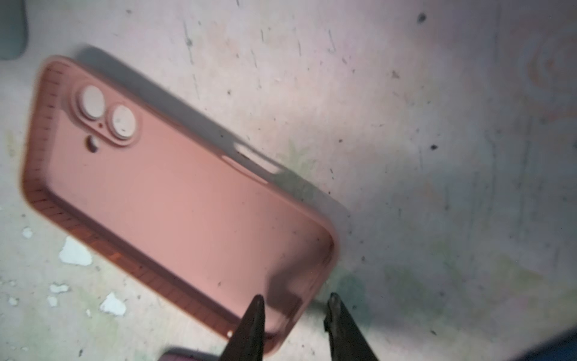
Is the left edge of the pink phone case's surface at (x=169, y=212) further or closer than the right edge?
further
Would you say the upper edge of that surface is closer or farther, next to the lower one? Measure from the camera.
closer
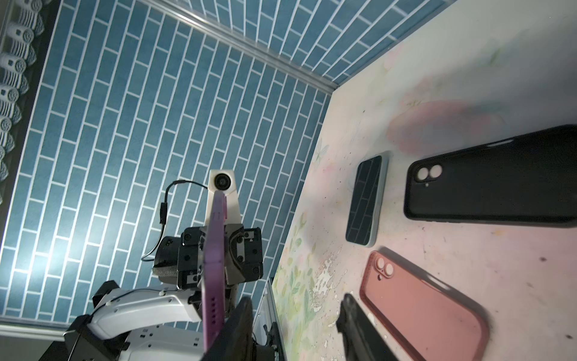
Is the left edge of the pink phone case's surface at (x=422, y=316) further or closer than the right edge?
further
